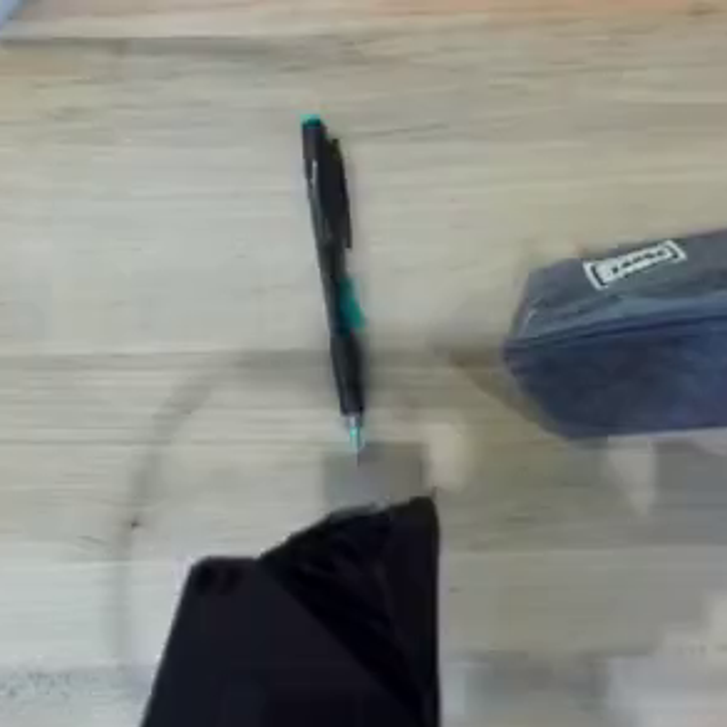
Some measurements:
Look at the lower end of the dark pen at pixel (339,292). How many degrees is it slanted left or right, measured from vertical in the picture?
right by 6°
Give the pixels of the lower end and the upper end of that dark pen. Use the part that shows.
(357,455) and (319,116)
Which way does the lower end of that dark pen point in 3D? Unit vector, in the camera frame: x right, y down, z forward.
[0.11, 0.99, -0.06]
